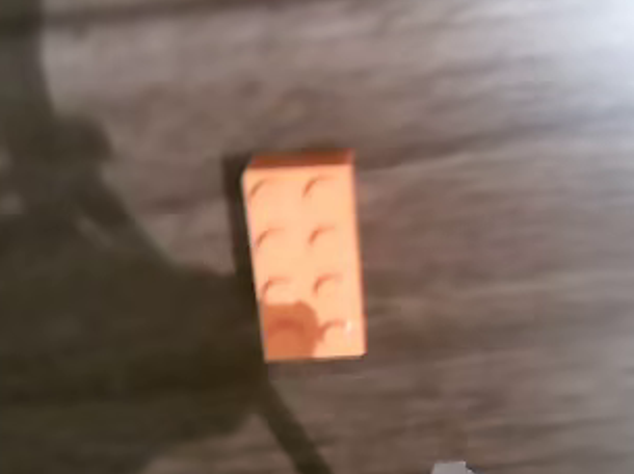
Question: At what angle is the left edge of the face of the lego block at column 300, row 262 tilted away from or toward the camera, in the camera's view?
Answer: 2 degrees away from the camera

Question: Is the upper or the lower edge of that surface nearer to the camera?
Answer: the upper edge

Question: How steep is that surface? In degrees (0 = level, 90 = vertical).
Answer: 2 degrees

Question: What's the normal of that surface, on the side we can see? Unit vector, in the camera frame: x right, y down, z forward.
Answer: x=-0.01, y=0.29, z=-0.96

